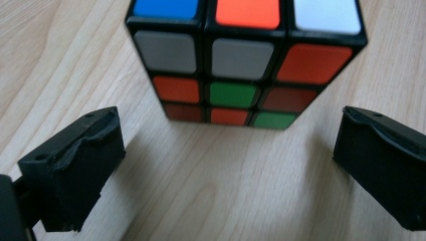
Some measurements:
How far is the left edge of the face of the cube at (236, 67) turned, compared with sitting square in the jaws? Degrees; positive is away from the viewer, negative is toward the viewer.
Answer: 5
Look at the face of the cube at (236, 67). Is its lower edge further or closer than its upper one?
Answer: further
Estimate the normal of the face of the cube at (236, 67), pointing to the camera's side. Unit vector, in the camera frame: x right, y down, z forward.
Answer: x=-0.10, y=0.91, z=-0.40
